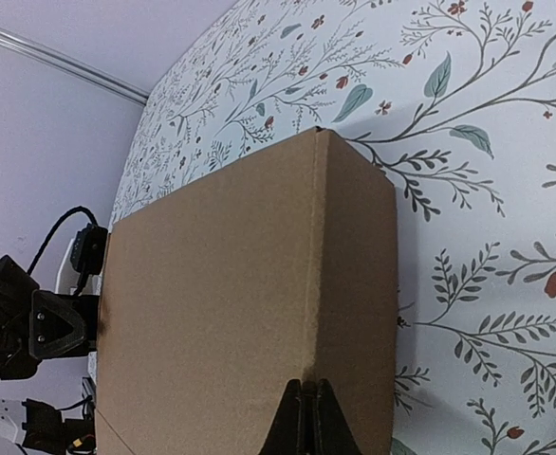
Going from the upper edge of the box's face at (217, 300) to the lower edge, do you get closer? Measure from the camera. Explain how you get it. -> Normal (right, down, forward): x=-0.70, y=-0.27, z=-0.66
Result: yes
